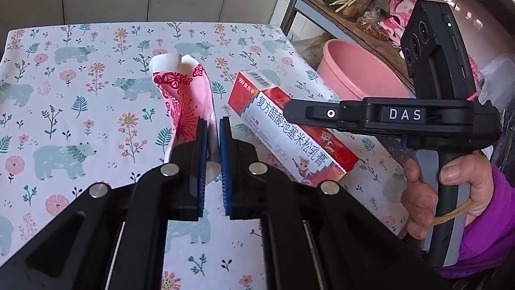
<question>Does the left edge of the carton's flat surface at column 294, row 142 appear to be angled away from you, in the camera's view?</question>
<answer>yes</answer>
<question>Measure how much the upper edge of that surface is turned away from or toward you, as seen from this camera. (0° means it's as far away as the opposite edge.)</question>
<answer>toward me by 19°</answer>
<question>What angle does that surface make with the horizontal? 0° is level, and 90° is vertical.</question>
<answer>80°</answer>
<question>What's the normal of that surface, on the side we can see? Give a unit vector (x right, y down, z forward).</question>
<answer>x=-0.62, y=0.27, z=-0.74</answer>
